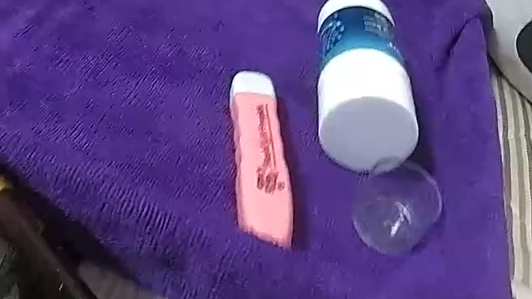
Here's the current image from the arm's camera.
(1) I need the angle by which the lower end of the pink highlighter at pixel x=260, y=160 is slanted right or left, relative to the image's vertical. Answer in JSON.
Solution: {"direction": "right", "degrees": 5}
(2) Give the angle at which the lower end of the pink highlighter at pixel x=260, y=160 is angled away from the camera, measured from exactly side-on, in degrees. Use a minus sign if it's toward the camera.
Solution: -43
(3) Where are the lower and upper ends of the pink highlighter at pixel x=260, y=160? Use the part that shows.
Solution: x=266, y=249 and x=251, y=71
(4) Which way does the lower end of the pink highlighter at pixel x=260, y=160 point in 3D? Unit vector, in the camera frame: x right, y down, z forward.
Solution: (0.07, 0.74, -0.67)
